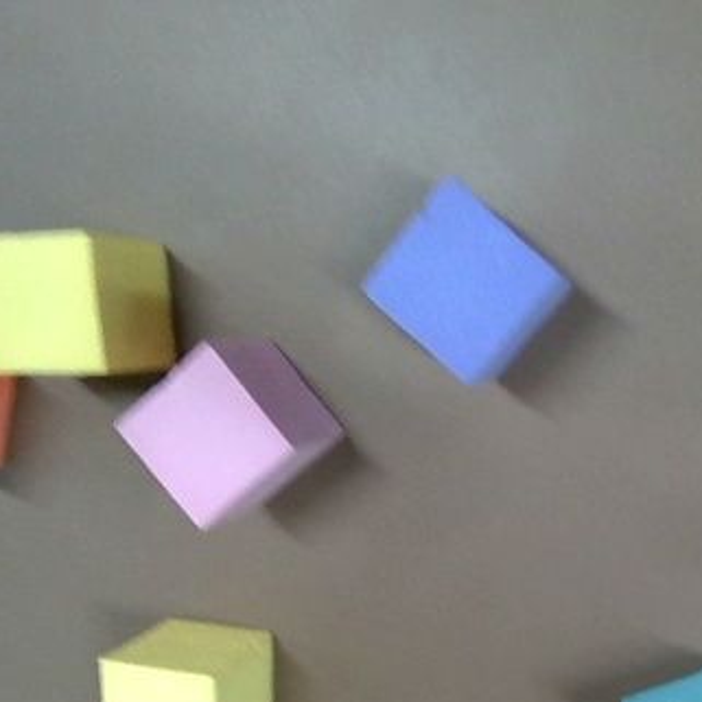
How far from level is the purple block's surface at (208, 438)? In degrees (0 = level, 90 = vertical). 1 deg
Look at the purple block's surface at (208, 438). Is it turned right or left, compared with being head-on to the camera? left
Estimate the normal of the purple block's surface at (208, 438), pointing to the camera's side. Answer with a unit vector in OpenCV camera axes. [-0.35, 0.02, -0.94]
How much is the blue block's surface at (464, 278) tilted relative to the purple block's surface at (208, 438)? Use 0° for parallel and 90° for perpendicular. 0 deg
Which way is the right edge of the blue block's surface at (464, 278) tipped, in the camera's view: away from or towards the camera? towards
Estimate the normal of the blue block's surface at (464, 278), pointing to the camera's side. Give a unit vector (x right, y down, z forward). [-0.34, 0.02, -0.94]
